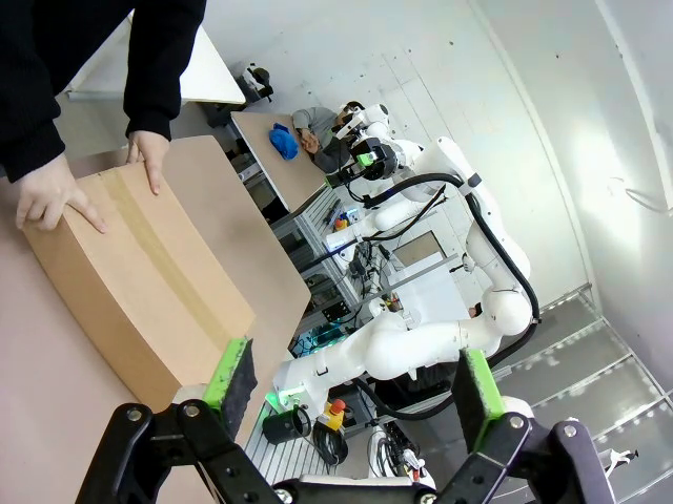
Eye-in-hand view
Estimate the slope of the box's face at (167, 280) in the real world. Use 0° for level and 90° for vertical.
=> 0°
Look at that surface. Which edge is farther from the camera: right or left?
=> The right edge
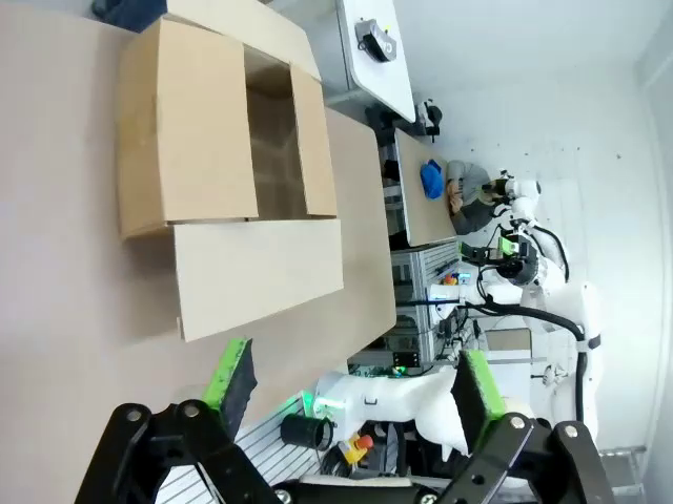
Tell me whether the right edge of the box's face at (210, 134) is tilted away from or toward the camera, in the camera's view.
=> Away from the camera
